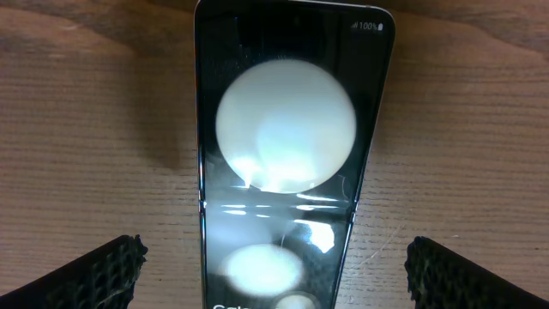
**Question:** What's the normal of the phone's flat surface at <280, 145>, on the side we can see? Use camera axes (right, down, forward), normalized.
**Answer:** [0.00, 0.38, -0.93]

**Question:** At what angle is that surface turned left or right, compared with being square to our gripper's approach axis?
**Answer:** 0 degrees

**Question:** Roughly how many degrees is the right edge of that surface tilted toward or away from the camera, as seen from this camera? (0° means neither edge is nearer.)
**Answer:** 1 degree away

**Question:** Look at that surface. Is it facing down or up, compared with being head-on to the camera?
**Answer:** Down

